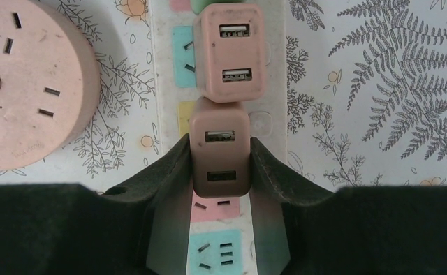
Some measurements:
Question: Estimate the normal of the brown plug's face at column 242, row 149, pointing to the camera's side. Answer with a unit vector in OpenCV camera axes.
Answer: (-0.01, 0.27, -0.96)

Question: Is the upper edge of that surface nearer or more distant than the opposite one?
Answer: nearer

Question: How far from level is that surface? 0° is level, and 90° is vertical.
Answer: 7 degrees

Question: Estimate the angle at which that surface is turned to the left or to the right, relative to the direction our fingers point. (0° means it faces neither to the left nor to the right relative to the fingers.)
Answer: 0 degrees

